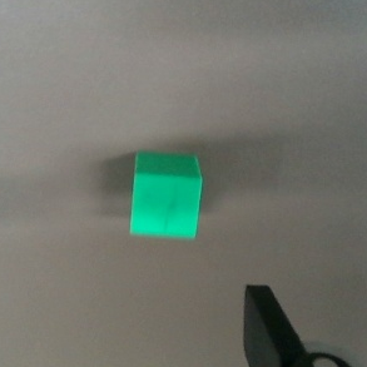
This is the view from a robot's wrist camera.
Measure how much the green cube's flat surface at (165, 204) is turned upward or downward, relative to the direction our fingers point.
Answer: downward by 5°
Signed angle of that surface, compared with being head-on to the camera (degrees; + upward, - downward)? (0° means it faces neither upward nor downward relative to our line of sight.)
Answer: -18
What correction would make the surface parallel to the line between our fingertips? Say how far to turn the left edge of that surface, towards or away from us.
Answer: turn it towards us by 4°
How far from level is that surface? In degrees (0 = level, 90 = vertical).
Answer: 8°
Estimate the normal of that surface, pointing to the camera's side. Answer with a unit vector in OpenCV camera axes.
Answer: (0.02, 0.27, -0.96)
